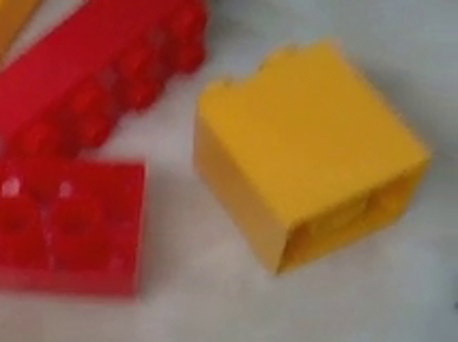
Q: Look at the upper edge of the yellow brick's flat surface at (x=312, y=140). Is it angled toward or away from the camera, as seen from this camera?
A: Away
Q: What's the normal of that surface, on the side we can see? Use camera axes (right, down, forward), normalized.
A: [0.03, -0.46, -0.89]
